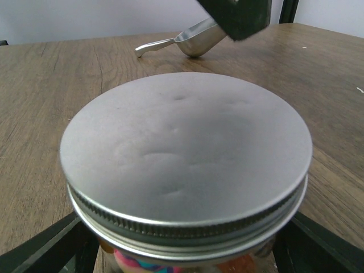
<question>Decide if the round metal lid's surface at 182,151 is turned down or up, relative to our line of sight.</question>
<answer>up</answer>
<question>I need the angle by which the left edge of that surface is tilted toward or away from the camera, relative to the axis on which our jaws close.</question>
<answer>away from the camera by 1 degree</answer>
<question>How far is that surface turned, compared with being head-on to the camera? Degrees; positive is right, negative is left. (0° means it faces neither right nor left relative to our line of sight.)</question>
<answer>-1</answer>
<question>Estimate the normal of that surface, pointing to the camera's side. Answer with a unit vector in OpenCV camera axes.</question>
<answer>x=-0.02, y=-0.75, z=-0.67</answer>
